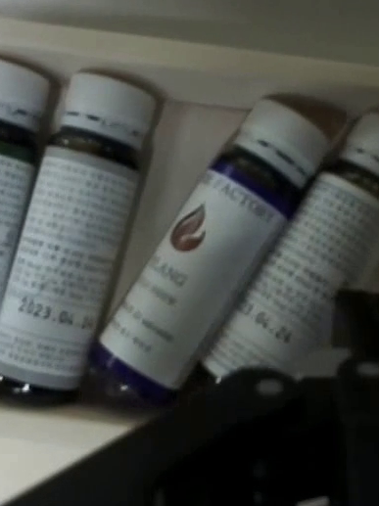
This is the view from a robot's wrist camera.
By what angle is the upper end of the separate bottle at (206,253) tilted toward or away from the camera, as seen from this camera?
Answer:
away by 1°
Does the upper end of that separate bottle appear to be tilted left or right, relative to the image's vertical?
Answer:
right
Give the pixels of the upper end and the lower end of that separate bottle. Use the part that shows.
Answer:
(293,110) and (118,398)
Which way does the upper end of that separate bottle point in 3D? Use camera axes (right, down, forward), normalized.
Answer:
(0.52, -0.85, 0.01)
